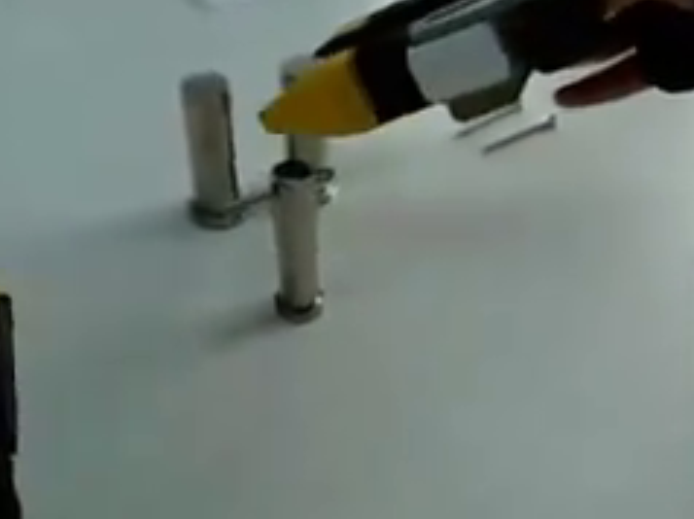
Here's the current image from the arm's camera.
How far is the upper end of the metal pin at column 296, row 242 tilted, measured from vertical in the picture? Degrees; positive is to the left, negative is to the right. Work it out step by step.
Ends: upper column 293, row 161; lower column 300, row 322
Result: 2
